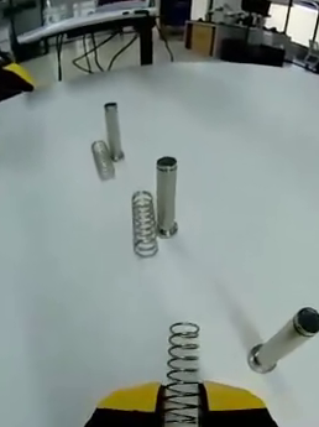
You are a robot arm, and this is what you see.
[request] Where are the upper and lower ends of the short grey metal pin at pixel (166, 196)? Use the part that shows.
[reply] (166, 156) and (166, 237)
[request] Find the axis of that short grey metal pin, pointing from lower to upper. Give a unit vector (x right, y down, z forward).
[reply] [-0.02, -0.72, -0.70]
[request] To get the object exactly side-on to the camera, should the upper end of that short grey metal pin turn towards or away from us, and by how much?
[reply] turn it away from us by 42°
